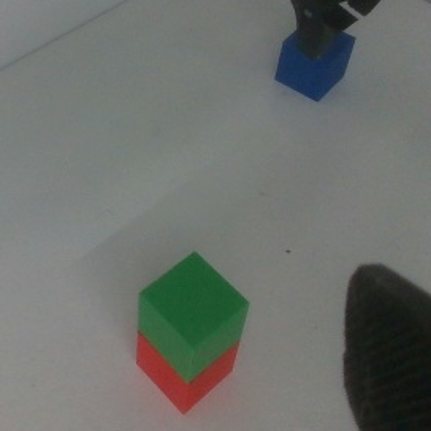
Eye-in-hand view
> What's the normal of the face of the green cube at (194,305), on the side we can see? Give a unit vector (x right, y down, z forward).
x=0.05, y=-0.45, z=-0.89
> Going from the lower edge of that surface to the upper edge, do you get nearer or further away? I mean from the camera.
Further away
